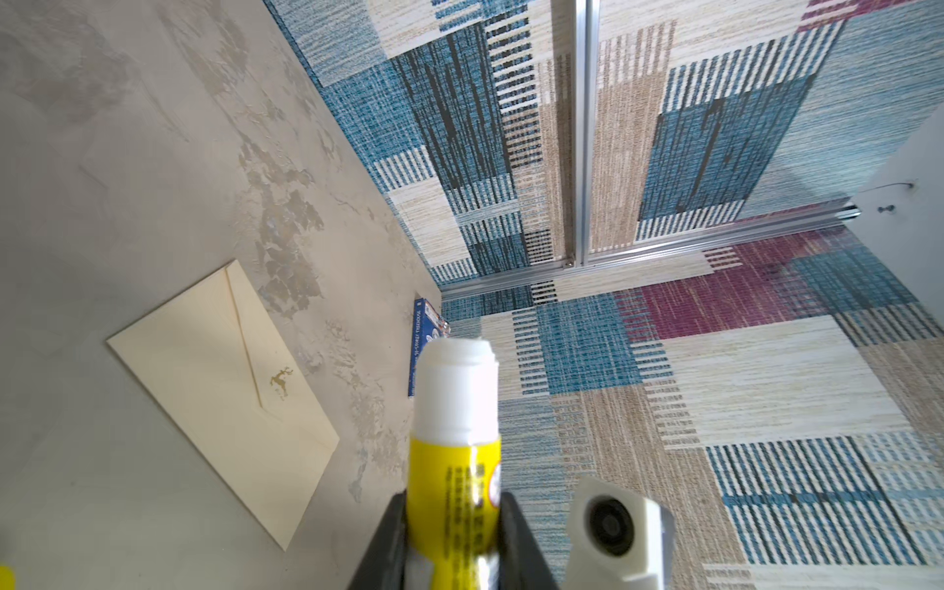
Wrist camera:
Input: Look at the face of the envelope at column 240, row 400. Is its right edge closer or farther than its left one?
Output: farther
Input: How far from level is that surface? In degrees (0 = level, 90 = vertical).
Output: 0°
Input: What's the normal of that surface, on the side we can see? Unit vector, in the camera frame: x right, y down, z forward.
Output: (0.96, -0.18, -0.20)
